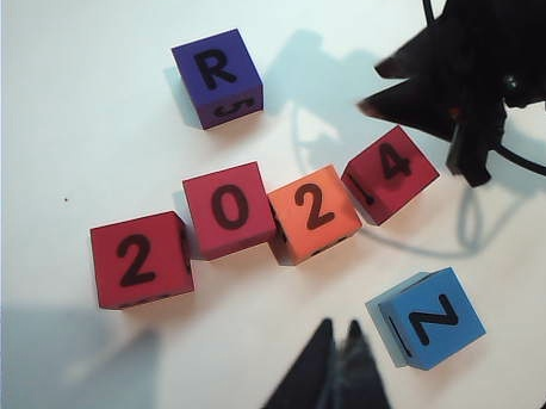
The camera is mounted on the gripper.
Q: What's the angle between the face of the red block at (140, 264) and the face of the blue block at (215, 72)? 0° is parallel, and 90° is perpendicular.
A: 1 degree.
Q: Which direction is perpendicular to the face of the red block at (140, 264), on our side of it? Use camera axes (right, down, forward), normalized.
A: (0.01, -0.20, -0.98)
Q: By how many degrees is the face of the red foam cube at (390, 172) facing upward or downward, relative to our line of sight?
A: Upward by 14 degrees.
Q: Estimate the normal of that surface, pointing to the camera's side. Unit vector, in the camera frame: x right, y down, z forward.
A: (0.00, -0.18, -0.98)
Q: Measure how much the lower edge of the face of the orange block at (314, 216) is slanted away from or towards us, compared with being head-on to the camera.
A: Towards us by 10 degrees.
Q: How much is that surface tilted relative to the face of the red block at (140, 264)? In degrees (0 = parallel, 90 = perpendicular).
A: 1 degree.
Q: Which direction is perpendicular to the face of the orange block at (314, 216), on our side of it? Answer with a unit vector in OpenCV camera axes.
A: (-0.01, -0.19, -0.98)
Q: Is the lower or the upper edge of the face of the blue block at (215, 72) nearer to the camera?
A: The lower edge.
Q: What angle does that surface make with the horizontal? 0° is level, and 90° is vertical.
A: 0 degrees.
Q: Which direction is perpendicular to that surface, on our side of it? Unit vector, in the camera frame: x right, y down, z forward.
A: (0.00, -0.19, -0.98)
